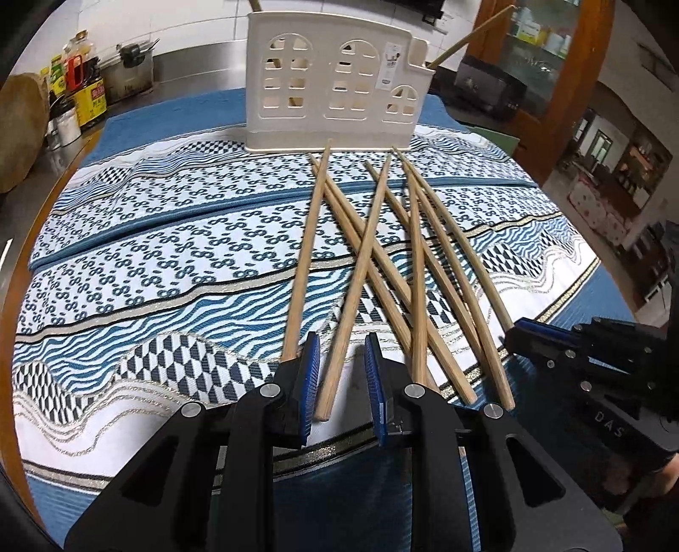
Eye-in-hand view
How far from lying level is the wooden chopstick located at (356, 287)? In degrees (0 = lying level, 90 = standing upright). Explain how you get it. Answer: Ends: lower (320, 420); upper (389, 153)
Axis, upper to lower (right, down, forward): (-0.24, 0.77, -0.59)
Up: (0.16, -0.58, -0.80)
Result: 1 degree
